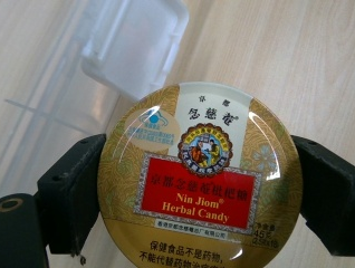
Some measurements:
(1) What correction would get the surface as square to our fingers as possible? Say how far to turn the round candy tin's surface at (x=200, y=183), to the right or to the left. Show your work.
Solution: Normal (right, down, forward): (-0.02, -0.07, -1.00)
Fingers: (-0.02, -0.30, 0.95)
Result: Turn it 3° to the right
